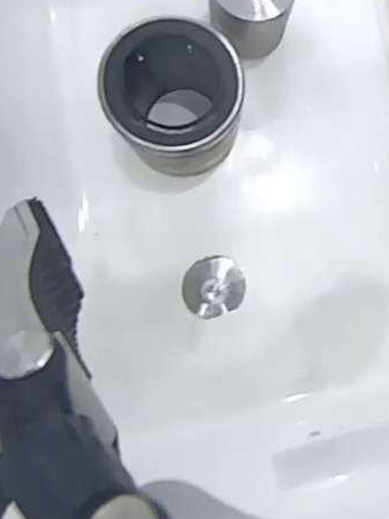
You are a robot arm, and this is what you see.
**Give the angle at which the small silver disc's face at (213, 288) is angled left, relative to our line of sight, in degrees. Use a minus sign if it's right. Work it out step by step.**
Normal (right, down, forward): (-0.06, 0.04, -1.00)
Result: 1

